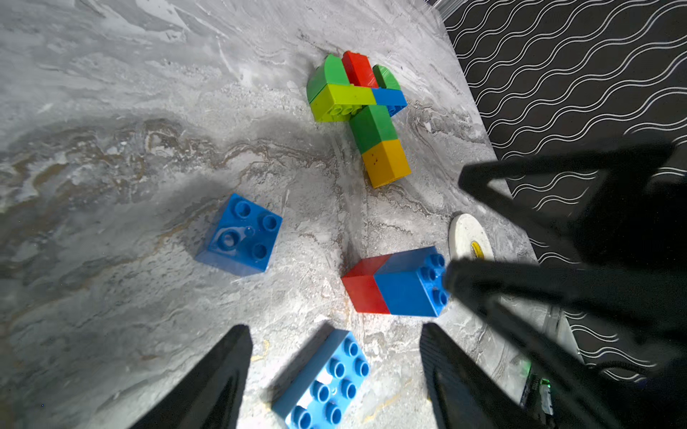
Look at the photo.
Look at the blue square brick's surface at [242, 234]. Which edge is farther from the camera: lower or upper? upper
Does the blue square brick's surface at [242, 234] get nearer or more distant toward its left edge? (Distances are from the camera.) nearer
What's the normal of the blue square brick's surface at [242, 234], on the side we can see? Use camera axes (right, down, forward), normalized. (0.63, -0.26, -0.73)
